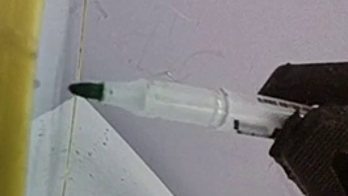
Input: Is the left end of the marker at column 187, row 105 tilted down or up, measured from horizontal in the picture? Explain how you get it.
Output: Ends: left column 68, row 89; right column 306, row 125
Result: Up
